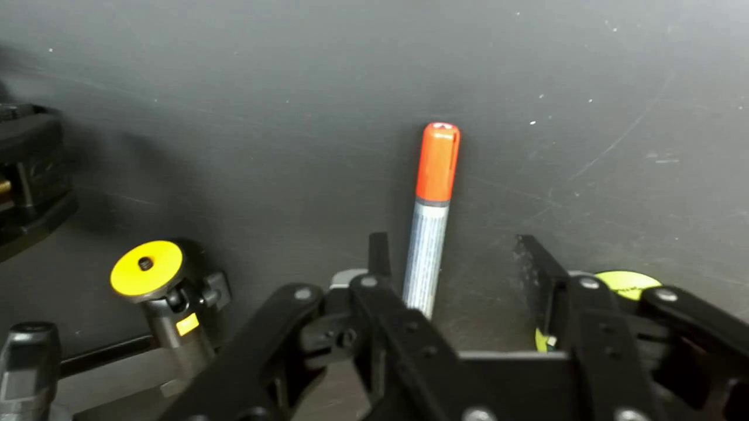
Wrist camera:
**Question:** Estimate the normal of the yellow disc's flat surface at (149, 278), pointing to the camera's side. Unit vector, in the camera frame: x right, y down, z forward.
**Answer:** (-0.03, -0.69, -0.72)

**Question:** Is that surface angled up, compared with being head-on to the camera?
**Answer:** yes

